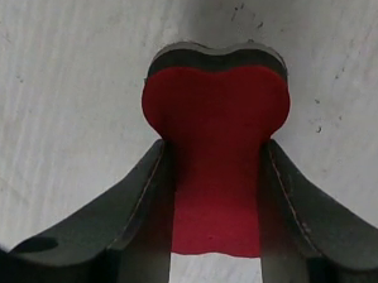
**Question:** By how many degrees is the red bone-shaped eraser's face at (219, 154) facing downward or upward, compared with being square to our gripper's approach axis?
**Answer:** 21° upward

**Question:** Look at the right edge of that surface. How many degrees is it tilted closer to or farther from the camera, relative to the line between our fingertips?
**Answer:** 1° closer to the camera

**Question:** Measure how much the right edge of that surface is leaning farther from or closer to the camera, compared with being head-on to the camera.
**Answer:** 1° closer to the camera

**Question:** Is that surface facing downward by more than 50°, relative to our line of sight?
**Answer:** Nope

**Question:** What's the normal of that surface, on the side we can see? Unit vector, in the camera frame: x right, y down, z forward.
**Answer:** [-0.07, 0.58, -0.81]

